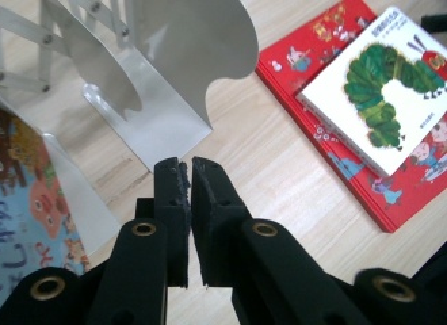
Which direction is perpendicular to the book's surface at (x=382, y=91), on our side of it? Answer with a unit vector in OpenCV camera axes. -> [0.26, -0.22, -0.94]
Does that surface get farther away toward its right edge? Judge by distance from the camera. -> yes
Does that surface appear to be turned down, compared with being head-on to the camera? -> no
